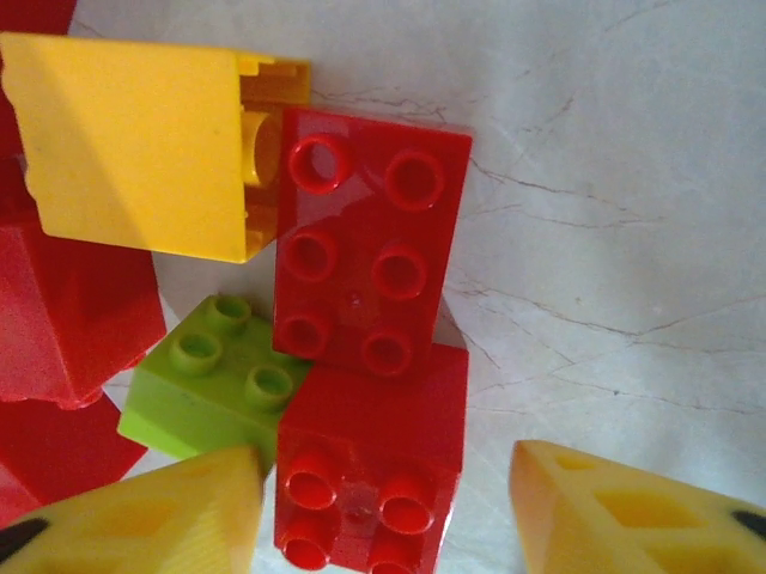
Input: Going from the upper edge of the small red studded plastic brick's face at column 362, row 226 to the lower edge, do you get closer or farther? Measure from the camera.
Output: farther
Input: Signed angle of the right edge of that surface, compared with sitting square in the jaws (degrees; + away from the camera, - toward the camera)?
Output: -10
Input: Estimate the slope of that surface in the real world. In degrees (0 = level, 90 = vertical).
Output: 1 degree
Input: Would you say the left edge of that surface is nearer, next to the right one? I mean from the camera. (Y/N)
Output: N
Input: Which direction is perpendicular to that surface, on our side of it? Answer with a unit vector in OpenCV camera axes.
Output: (-0.17, 0.39, -0.91)
